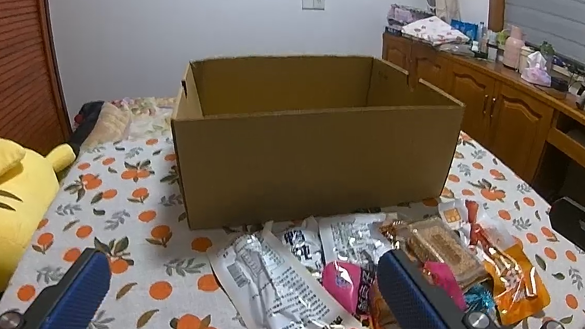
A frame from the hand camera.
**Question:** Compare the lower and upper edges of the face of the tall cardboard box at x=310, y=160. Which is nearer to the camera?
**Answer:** the upper edge

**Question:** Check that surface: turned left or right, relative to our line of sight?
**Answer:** right

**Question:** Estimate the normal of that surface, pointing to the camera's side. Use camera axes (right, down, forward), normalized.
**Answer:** [0.24, 0.54, -0.81]

